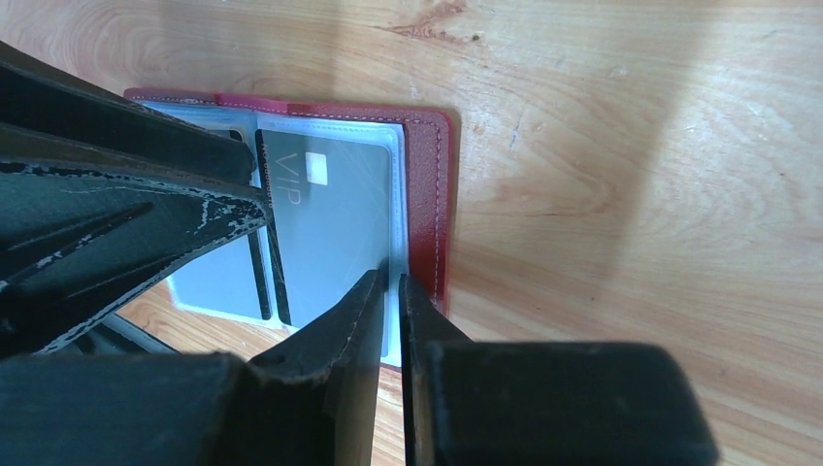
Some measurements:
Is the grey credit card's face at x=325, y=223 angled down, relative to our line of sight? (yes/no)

Yes.

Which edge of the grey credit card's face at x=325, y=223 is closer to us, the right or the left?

The right edge.

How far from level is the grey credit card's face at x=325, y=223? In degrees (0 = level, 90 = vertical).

6°.

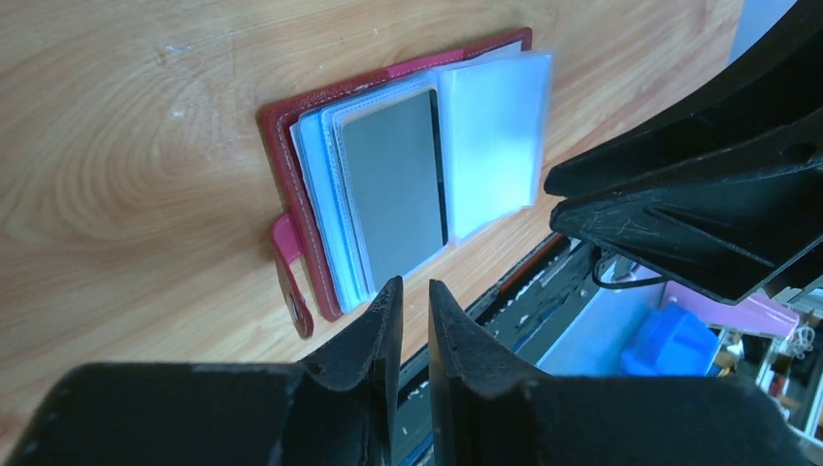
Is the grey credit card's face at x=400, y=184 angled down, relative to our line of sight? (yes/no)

Yes.

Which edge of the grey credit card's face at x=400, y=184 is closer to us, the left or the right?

The left edge.

